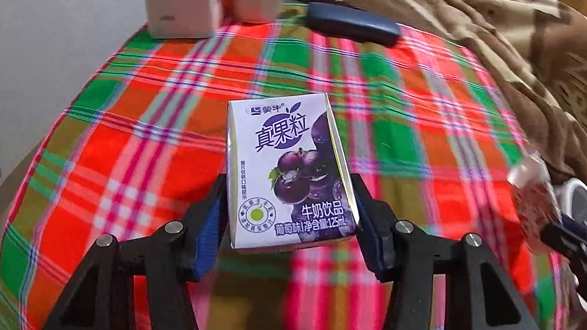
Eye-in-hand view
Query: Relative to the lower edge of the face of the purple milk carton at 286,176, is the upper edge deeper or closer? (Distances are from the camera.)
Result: Deeper.
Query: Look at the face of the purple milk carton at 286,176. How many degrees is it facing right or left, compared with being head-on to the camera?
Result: 2 deg right.
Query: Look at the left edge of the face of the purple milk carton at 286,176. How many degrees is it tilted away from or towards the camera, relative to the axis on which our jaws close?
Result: 1 deg towards.
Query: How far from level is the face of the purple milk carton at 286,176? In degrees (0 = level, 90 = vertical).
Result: 7 deg.
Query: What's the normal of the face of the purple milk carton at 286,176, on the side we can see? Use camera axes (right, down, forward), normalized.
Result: (0.05, -0.44, -0.90)
